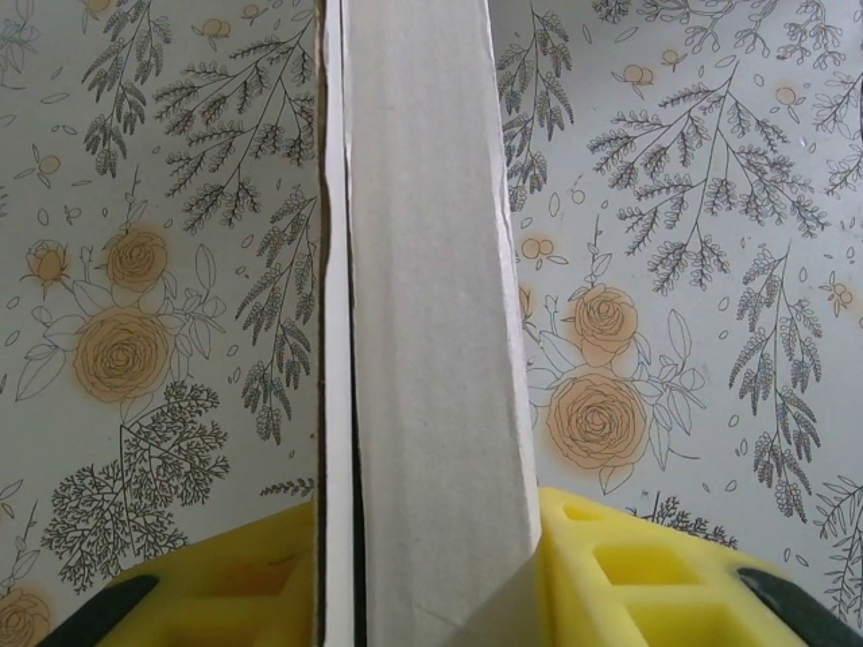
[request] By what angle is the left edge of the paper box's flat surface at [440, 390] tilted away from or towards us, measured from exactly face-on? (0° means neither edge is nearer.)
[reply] Towards by 4°.
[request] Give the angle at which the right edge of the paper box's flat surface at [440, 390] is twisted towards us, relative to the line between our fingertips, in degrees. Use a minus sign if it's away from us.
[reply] -5
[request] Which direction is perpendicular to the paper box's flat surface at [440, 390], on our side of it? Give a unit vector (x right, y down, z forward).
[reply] [0.06, -0.21, -0.98]
